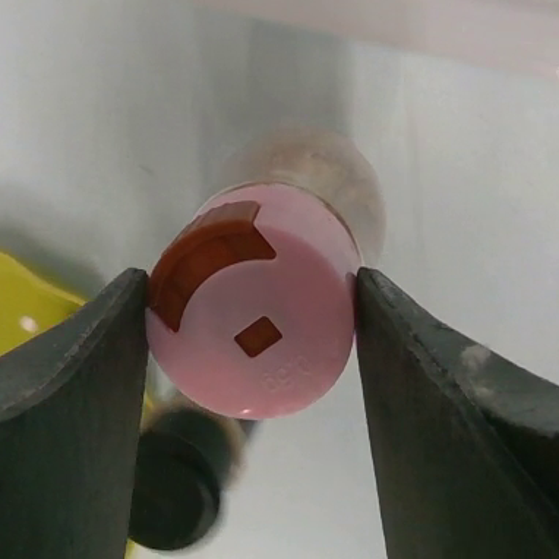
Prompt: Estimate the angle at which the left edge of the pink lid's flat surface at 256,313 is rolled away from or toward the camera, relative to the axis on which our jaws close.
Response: 6° away from the camera

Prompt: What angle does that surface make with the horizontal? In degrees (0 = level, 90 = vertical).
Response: 9°

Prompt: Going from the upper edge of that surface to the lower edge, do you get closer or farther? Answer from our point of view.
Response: Farther

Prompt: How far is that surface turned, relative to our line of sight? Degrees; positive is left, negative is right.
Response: 6

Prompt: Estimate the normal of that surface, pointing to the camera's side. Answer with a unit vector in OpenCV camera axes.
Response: [-0.07, 0.34, -0.94]

